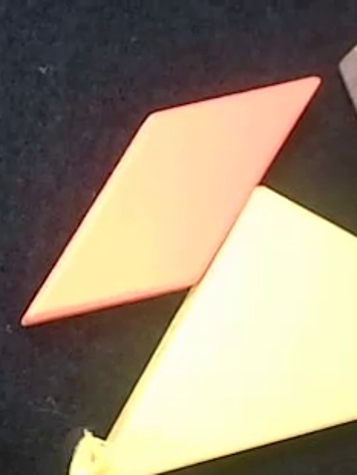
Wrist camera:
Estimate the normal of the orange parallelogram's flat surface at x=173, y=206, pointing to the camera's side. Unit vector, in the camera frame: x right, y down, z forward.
(0.30, -0.23, -0.92)
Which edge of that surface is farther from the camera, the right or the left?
right
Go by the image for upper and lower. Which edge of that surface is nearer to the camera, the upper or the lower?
lower
